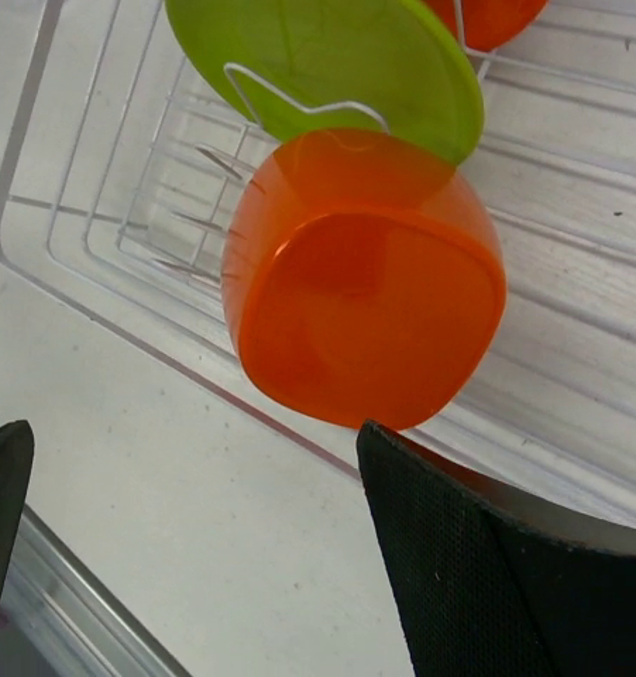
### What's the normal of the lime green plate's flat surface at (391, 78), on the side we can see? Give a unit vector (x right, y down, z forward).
(-0.53, 0.83, -0.15)

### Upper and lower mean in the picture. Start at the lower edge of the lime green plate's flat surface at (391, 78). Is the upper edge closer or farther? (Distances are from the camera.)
Closer

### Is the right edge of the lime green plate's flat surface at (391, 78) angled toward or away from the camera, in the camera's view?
Toward

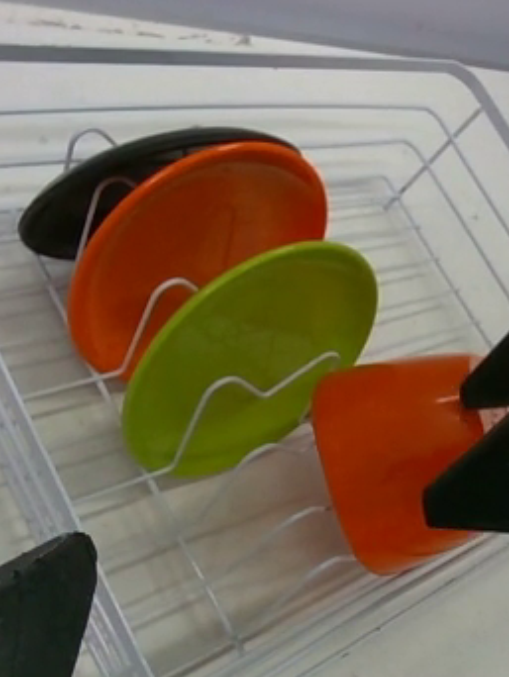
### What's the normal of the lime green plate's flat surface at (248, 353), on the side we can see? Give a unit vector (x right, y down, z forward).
(0.58, 0.60, -0.56)

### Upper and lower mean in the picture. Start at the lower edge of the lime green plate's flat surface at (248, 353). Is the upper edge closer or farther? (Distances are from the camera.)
Closer

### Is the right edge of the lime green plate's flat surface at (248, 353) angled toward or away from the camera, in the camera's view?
Away

